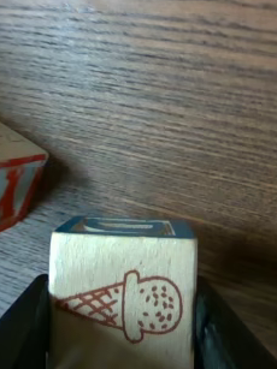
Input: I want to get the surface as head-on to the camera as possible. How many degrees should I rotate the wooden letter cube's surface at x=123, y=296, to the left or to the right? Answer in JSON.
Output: {"turn": "right", "degrees": 5}
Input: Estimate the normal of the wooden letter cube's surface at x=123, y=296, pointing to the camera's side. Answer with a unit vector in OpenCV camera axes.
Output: [-0.05, 0.06, -1.00]
